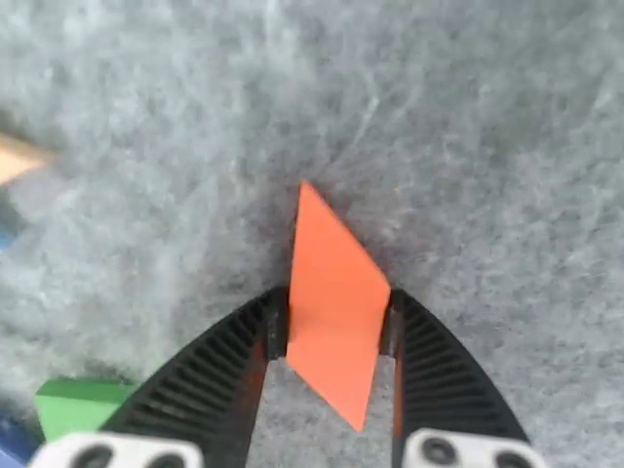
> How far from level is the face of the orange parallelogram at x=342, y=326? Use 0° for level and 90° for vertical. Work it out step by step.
Normal (right, down, forward): (-0.14, 0.34, -0.93)
Up: (-0.02, 0.36, -0.93)
Result: 7°
